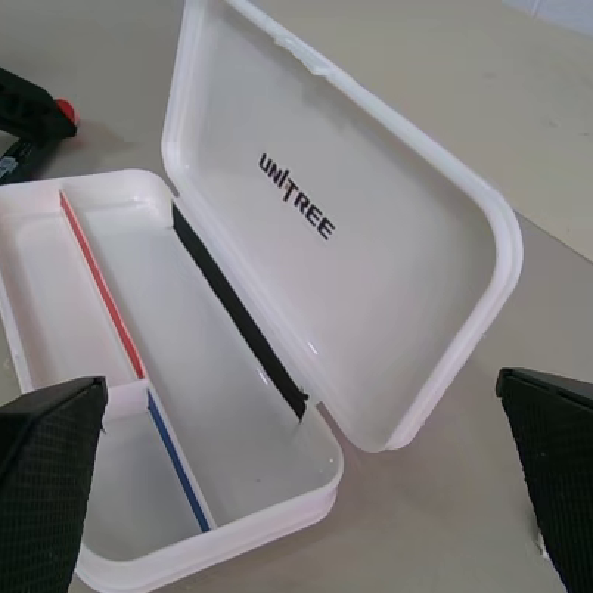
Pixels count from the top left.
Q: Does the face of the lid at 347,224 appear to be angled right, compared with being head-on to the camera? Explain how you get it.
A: Normal (right, down, forward): (-0.83, 0.05, -0.55)
Result: No
